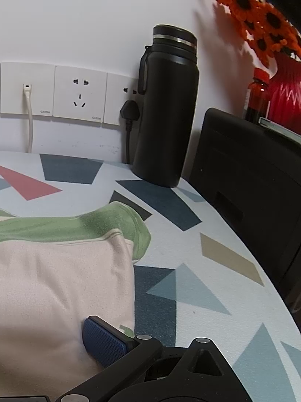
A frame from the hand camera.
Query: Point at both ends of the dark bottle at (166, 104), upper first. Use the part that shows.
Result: (167, 25) and (155, 184)
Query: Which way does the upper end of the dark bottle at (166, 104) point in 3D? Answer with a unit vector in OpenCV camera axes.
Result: [0.23, -0.91, -0.33]
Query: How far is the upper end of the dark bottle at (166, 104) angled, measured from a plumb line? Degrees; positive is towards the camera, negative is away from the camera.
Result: -2
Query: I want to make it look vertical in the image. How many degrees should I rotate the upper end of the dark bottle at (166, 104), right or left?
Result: turn it 4 degrees left
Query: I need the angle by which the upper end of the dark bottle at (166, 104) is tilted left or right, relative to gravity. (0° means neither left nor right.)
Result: 4 degrees left
